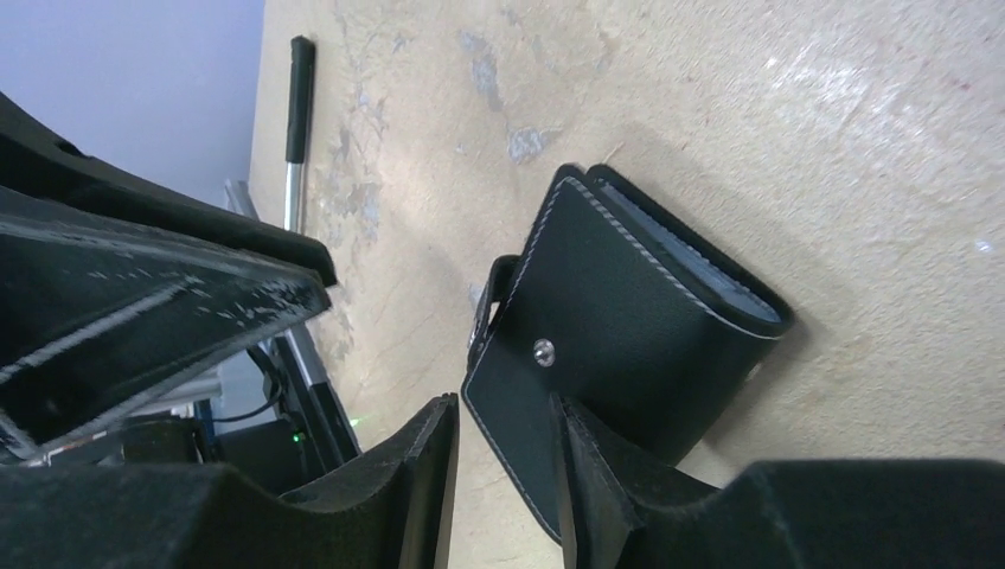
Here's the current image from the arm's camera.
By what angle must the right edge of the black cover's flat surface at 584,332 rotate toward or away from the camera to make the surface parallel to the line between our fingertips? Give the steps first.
Normal (right, down, forward): [-0.80, 0.11, -0.59]
Line between the fingertips: [1.00, 0.00, 0.00]
Result: Turn it away from the camera by 53 degrees
